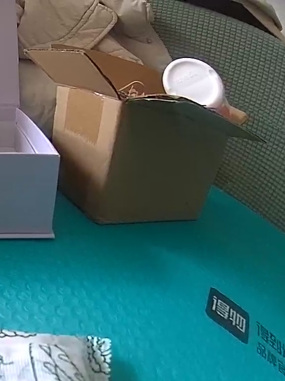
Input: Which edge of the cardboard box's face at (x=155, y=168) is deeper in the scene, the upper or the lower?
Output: lower
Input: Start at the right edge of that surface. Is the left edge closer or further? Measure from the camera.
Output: closer
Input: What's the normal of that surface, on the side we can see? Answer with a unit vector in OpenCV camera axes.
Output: x=0.63, y=0.45, z=-0.63
